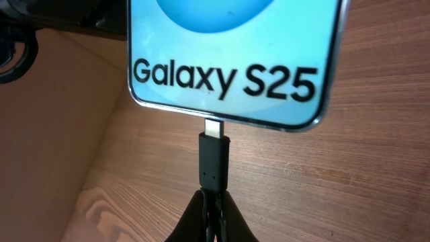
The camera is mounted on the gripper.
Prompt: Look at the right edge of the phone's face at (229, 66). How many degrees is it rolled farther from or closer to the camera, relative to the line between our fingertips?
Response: closer to the camera by 27 deg

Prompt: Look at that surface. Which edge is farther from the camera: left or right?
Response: the left edge

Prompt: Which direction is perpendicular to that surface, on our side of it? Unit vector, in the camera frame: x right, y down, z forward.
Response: x=-0.45, y=0.16, z=-0.88

